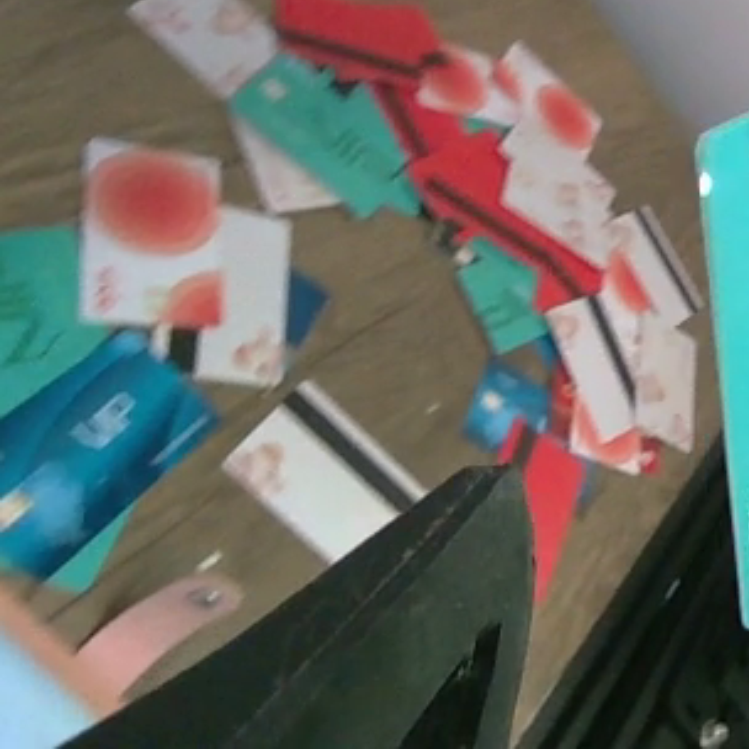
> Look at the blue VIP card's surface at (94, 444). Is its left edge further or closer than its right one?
Closer.
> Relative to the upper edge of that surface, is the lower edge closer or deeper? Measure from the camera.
Closer.
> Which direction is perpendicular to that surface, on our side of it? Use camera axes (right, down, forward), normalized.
(0.49, -0.33, -0.80)
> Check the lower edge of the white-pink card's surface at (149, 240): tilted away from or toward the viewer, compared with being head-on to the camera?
Toward.
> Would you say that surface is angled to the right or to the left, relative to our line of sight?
Right.
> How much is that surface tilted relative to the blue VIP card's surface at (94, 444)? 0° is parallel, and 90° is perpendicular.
1°.
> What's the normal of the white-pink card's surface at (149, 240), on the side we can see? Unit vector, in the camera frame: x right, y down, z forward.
(0.50, -0.34, -0.80)
